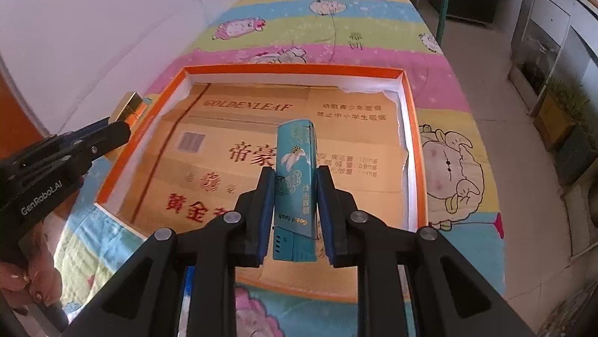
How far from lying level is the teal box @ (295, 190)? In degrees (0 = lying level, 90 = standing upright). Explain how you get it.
Ends: upper (297, 119); lower (292, 261)
Axis, lower to upper (right, down, forward): x=0.03, y=-0.95, z=0.33
Up: x=-0.11, y=-0.51, z=-0.85
Result: 11 deg

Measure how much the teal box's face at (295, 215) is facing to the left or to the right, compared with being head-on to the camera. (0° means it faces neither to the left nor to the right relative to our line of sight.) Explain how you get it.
Normal (right, down, forward): x=-0.16, y=-0.30, z=-0.94
Result: Left by 10 deg

